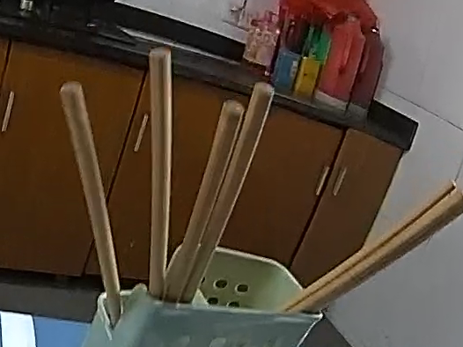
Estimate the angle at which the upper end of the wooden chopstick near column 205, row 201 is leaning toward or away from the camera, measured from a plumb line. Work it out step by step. Ends: upper column 238, row 102; lower column 166, row 299
Axis, lower to upper (right, down, forward): (0.28, -0.70, -0.66)
Up: (0.38, -0.89, -0.23)
Result: toward by 28 deg
